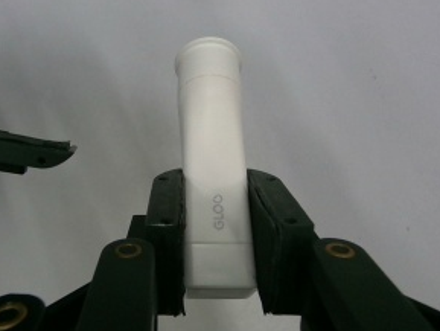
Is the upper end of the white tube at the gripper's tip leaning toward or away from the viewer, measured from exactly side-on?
away
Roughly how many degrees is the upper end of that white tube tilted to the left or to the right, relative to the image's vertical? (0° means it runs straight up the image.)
3 degrees left
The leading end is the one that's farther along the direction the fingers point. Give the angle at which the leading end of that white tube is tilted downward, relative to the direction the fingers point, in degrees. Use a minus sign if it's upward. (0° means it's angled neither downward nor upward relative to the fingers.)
-50
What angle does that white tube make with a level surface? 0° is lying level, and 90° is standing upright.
7 degrees
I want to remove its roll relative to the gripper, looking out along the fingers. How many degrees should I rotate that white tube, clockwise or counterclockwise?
turn it 1 degree CW
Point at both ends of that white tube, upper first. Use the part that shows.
(x=206, y=38) and (x=219, y=298)
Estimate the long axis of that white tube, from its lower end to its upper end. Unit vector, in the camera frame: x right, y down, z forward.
[-0.05, -0.92, 0.40]
